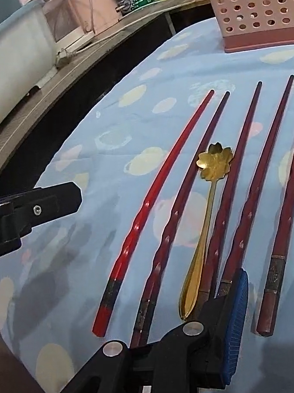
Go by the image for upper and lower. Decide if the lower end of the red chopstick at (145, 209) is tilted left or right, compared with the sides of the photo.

Left

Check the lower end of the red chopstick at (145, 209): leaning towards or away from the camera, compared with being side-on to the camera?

Towards

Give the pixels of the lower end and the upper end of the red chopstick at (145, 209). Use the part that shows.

(97, 336) and (213, 90)

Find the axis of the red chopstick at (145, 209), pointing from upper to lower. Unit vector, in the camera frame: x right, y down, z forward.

x=-0.42, y=0.81, z=-0.41

